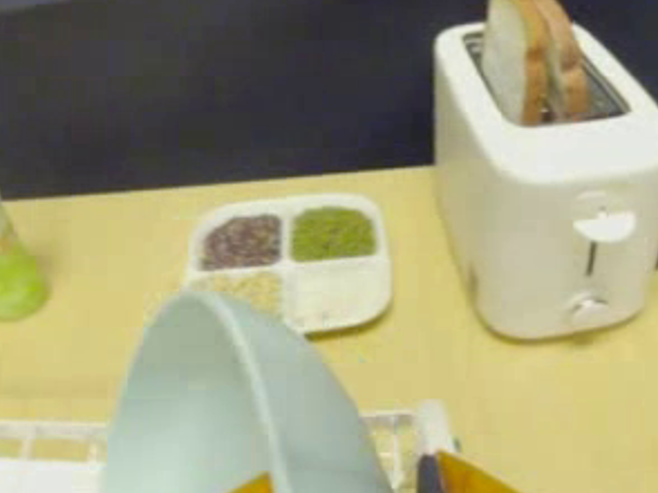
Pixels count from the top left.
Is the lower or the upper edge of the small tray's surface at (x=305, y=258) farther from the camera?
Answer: upper
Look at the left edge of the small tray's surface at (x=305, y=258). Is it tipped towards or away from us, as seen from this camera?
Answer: away
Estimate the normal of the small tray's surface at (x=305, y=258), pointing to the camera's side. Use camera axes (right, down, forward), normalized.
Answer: (-0.10, -0.75, -0.66)
